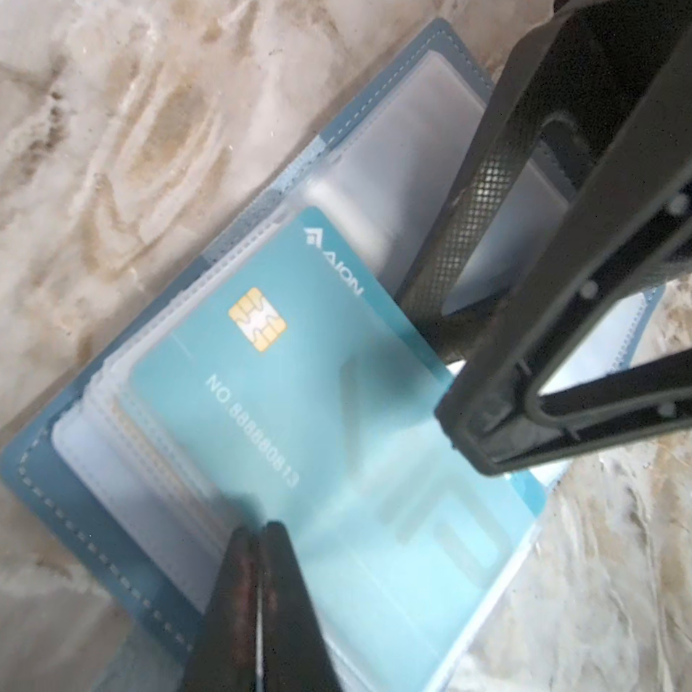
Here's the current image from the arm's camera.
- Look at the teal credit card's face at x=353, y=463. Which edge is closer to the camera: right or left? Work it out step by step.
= Normal (right, down, forward): (0.41, -0.04, -0.91)
Result: the left edge
